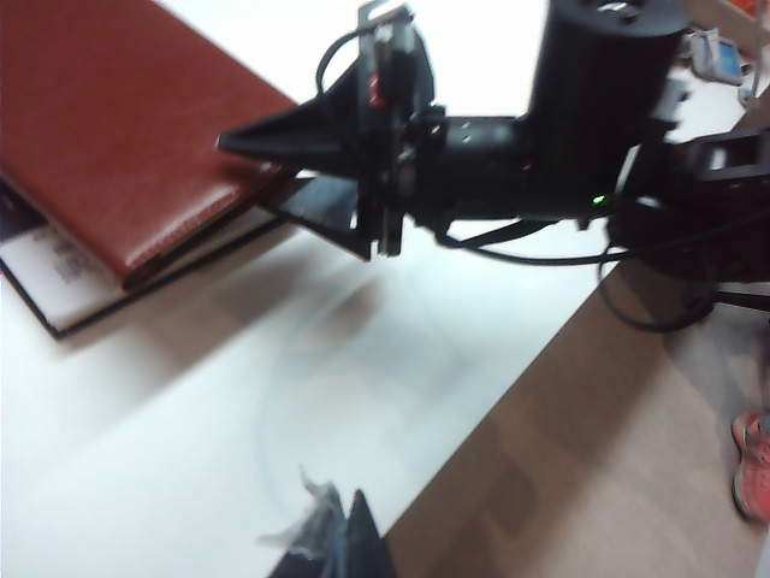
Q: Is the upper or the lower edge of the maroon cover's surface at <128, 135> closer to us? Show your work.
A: Normal (right, down, forward): [0.10, -0.54, -0.84]
Result: lower
